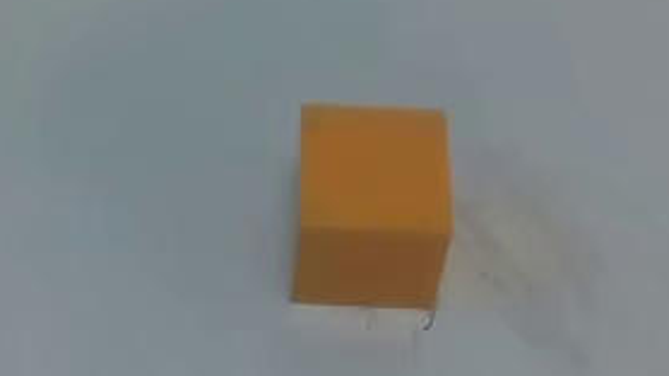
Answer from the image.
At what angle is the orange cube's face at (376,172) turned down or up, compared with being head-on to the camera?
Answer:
36° up
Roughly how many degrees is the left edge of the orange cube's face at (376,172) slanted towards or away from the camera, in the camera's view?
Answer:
7° towards the camera
